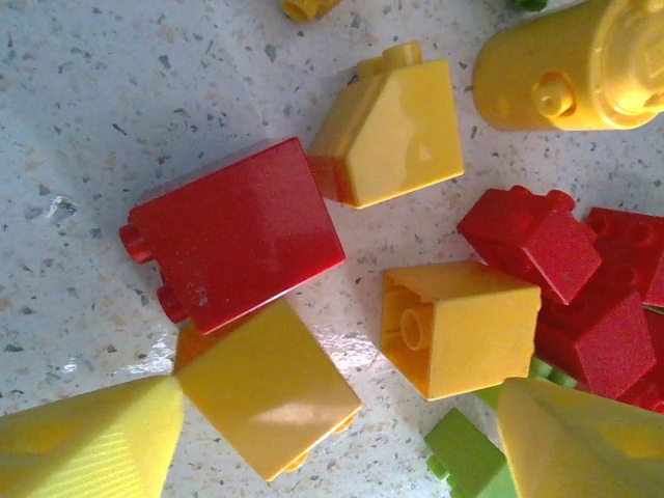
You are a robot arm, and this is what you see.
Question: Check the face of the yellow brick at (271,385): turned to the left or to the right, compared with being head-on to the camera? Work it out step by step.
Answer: Normal (right, down, forward): x=0.27, y=0.15, z=-0.95
Result: to the right

